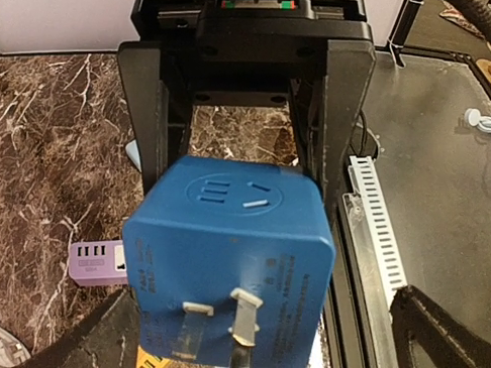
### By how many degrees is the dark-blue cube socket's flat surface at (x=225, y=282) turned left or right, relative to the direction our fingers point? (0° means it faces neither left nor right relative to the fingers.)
Left by 2 degrees

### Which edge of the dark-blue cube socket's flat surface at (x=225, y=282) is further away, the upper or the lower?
Lower

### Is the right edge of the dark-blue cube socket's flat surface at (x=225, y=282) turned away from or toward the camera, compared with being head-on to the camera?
Toward

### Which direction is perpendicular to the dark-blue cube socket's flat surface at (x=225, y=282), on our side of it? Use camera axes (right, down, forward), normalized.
[-0.09, 0.35, -0.93]

